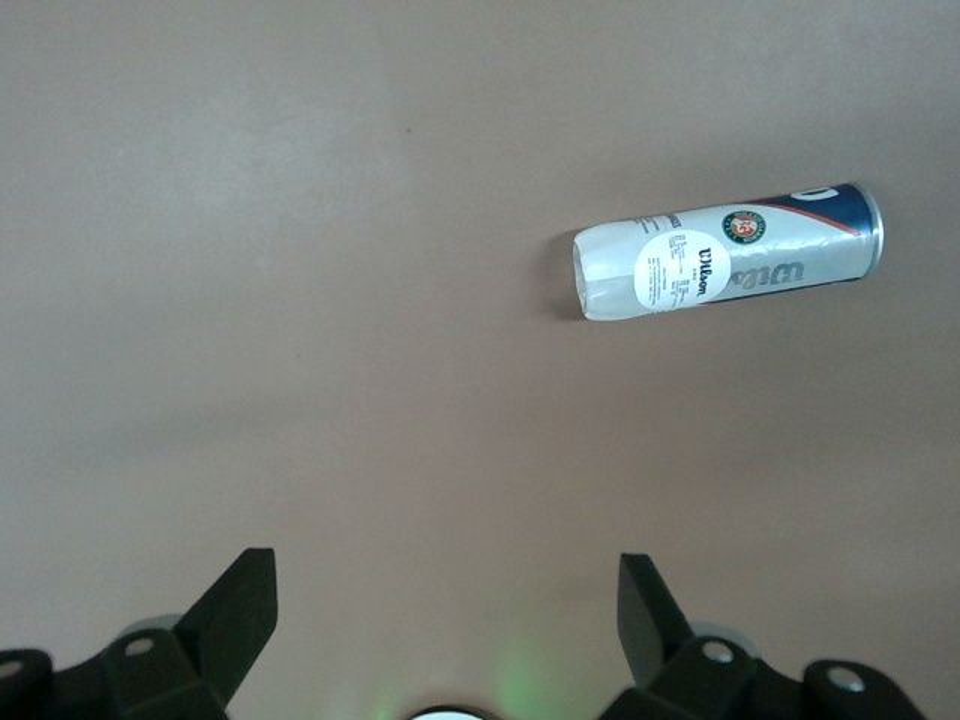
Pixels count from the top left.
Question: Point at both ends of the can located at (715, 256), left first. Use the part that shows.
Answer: (575, 282) and (882, 226)

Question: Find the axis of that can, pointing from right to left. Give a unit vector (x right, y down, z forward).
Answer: (-0.98, 0.18, 0.07)

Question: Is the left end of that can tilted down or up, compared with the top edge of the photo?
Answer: down

